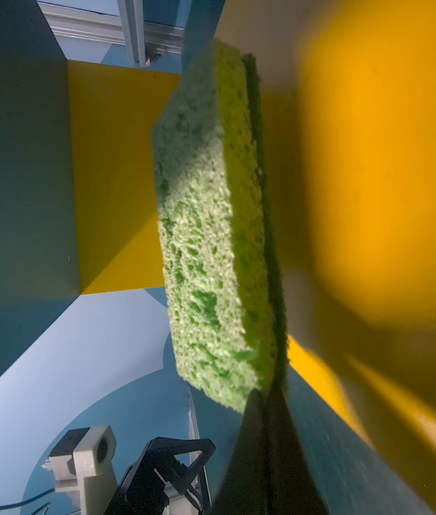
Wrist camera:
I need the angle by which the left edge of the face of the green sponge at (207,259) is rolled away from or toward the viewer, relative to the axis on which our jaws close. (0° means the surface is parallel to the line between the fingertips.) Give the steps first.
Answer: Normal (right, down, forward): [-0.84, 0.10, -0.53]
Line between the fingertips: [0.99, 0.00, -0.13]
Result: Away by 50 degrees.
